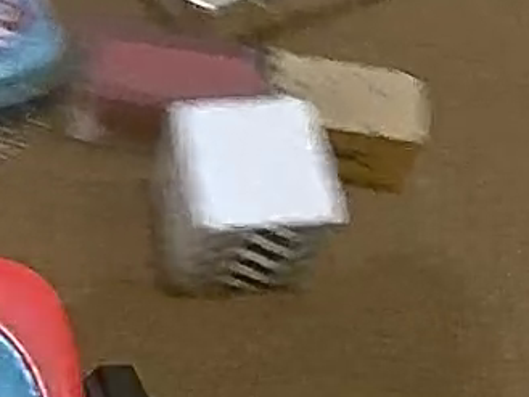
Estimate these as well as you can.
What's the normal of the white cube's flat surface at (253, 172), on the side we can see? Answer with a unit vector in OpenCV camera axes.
(0.22, -0.41, -0.89)
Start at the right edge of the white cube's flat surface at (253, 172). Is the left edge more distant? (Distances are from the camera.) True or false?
false
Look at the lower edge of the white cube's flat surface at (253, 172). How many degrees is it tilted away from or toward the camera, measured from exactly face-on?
26 deg toward
